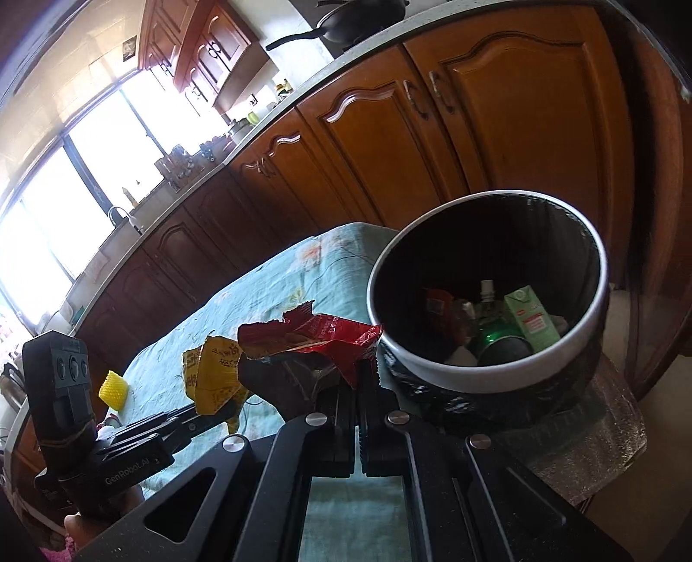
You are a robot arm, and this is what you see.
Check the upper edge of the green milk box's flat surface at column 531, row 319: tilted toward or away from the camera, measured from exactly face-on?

away

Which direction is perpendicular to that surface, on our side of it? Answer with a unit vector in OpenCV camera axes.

x=-0.36, y=-0.57, z=-0.74

